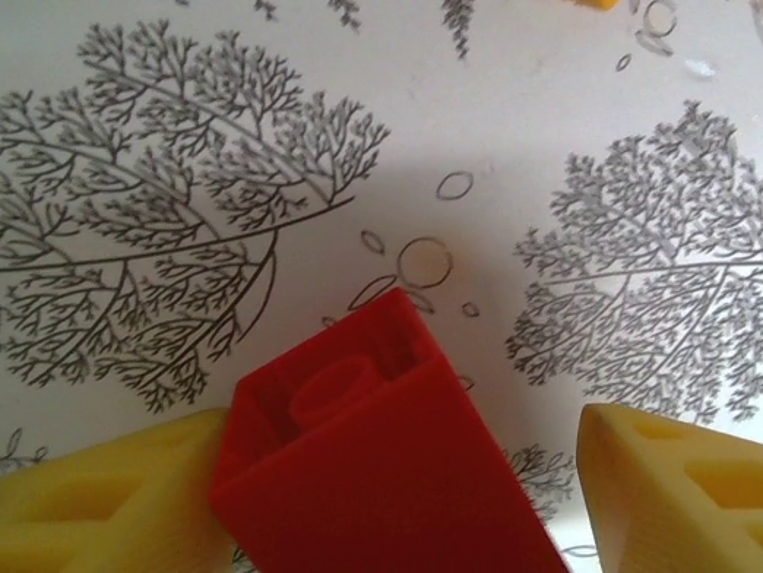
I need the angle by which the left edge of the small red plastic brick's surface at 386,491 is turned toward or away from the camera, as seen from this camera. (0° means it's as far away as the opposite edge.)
6° toward.
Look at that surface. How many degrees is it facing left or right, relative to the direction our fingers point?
7° right.
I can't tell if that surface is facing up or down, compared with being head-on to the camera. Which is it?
Down.
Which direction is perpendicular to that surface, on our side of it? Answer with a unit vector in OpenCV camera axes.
x=0.08, y=0.28, z=-0.96
